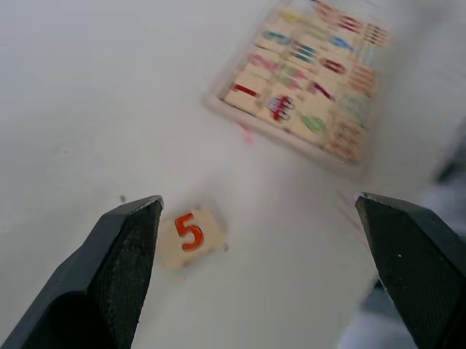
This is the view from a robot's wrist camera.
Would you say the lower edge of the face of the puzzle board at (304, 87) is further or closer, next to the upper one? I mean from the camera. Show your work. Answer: Normal (right, down, forward): x=0.16, y=-0.45, z=-0.88
Result: Closer
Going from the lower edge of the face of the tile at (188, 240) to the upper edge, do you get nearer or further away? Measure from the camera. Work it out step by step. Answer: Normal (right, down, forward): x=0.19, y=-0.46, z=-0.87
Result: Further away
